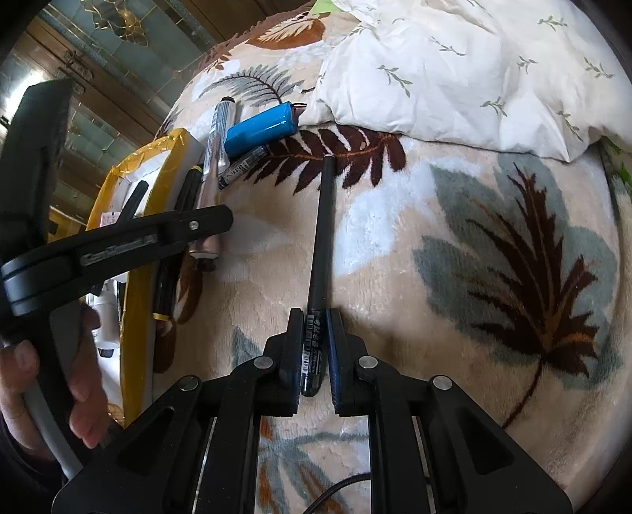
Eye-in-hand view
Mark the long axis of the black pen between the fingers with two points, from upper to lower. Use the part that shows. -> [331, 155] and [307, 396]
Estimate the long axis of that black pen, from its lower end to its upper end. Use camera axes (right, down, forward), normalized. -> (0.10, -0.95, 0.29)
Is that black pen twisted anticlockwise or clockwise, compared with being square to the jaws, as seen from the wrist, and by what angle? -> 7° clockwise
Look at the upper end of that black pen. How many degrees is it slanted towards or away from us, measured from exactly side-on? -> 16° away
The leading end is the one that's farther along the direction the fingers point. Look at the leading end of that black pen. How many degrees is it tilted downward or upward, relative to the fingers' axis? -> 58° up
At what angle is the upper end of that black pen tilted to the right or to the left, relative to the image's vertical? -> 6° right
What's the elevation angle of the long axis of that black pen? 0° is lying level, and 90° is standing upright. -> 1°
